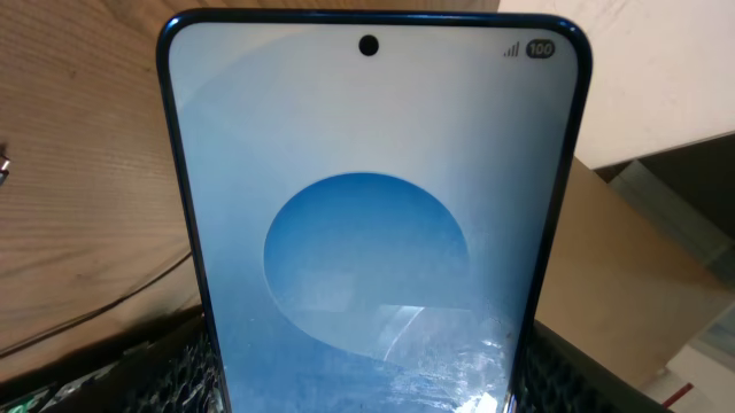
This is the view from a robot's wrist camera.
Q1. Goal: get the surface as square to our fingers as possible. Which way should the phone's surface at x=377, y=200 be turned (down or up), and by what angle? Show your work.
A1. Normal (right, down, forward): [-0.05, 0.35, -0.94]
Fingers: [0.01, -0.44, 0.90]
Result: turn it down by 5 degrees

